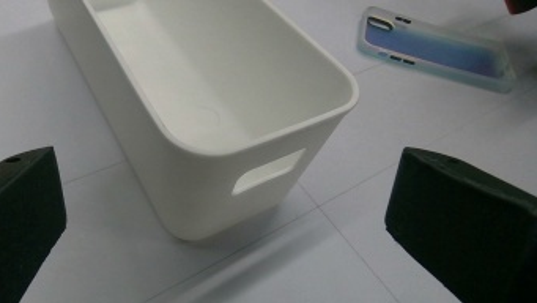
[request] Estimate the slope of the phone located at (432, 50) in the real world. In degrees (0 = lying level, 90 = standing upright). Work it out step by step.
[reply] Ends: right (522, 74); left (357, 28)
Axis, left to right (right, down, forward): x=0.95, y=0.31, z=0.06
Up: x=0.25, y=-0.62, z=-0.74
Result: 0°
